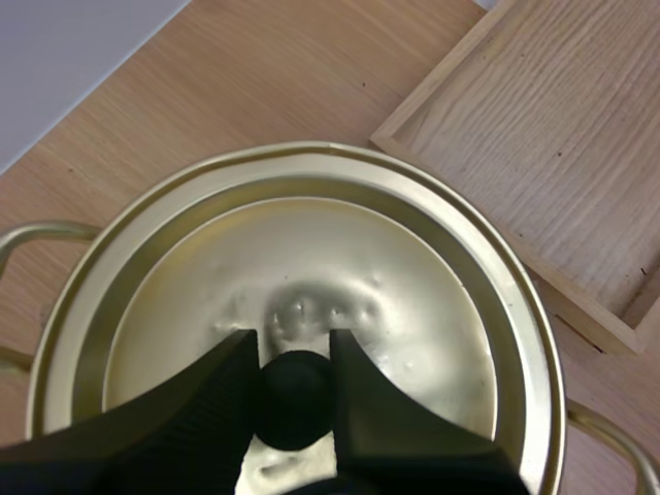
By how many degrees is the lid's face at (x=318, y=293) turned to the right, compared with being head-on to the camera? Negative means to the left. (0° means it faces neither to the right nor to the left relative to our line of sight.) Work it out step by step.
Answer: Normal (right, down, forward): x=-0.02, y=-0.13, z=-0.99
Result: -3
